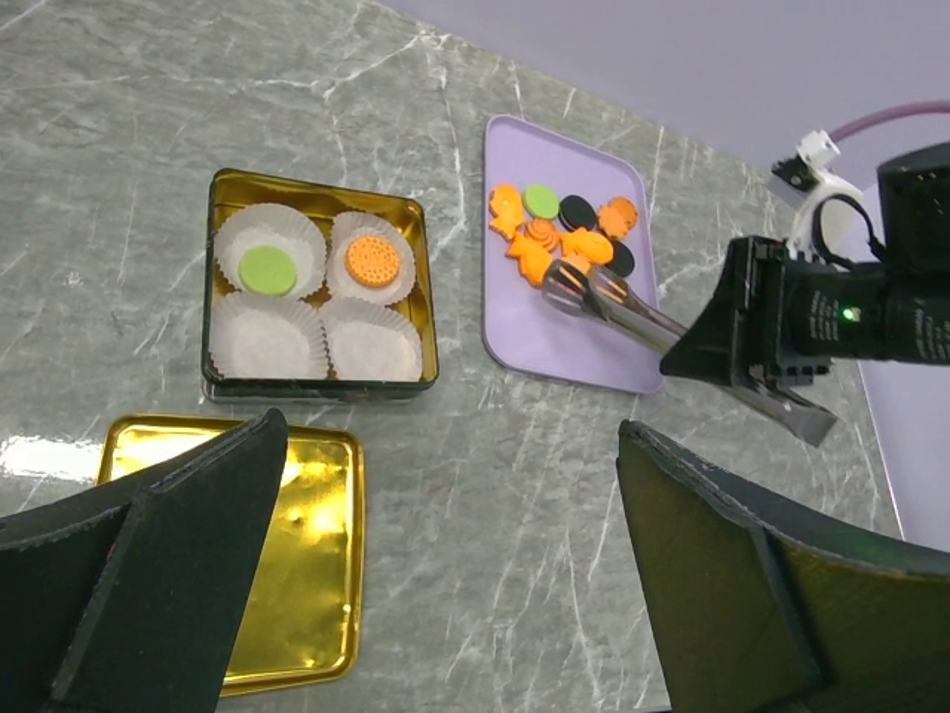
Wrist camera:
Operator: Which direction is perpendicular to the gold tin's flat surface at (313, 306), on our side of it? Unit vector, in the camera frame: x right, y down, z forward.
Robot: [0.45, -0.28, -0.85]
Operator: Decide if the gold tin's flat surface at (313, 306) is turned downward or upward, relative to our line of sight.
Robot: Upward.
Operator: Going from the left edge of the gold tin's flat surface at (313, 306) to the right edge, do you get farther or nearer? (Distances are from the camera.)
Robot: Farther.
